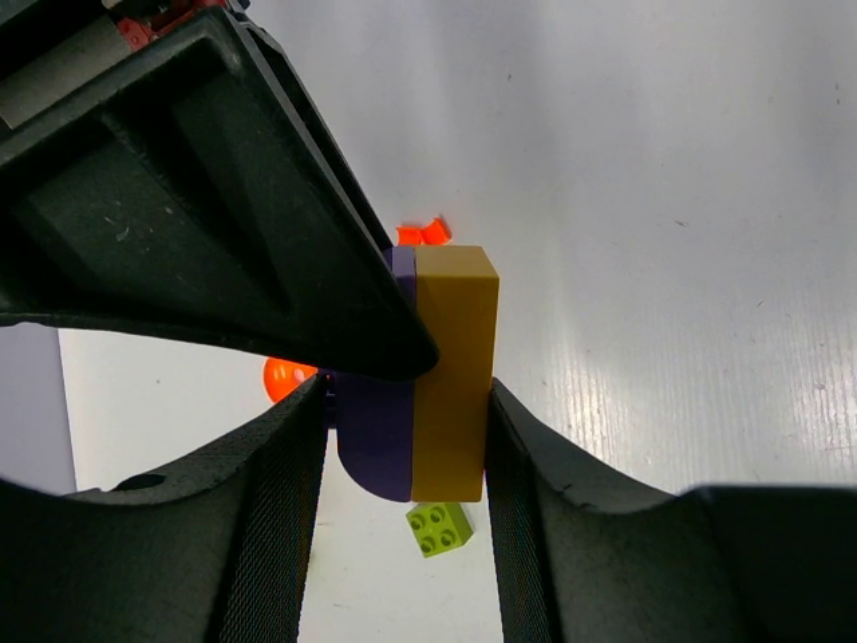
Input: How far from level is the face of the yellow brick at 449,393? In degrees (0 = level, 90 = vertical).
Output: 31 degrees.
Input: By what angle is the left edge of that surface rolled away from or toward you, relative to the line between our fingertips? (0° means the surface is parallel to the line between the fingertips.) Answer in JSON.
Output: {"direction": "toward", "degrees": 2}
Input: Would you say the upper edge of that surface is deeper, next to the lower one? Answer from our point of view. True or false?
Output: False.
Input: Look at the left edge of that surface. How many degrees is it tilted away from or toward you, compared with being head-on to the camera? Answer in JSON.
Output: {"direction": "toward", "degrees": 4}
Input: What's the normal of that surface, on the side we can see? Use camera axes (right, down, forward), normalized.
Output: (0.02, 0.34, -0.94)
